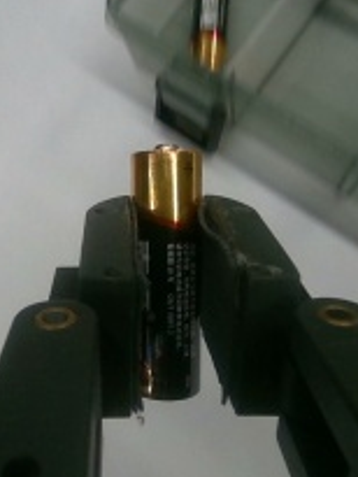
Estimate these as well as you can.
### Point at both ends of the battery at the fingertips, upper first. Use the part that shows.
[169, 145] and [173, 399]

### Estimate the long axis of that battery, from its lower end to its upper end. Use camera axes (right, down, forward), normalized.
(-0.01, -0.99, -0.10)

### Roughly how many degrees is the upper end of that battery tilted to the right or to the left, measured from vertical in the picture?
1 degree to the left

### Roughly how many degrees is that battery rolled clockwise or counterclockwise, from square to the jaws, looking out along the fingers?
2 degrees counterclockwise

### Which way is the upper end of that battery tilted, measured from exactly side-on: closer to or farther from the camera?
closer to the camera

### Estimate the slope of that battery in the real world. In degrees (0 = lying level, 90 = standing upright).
15 degrees

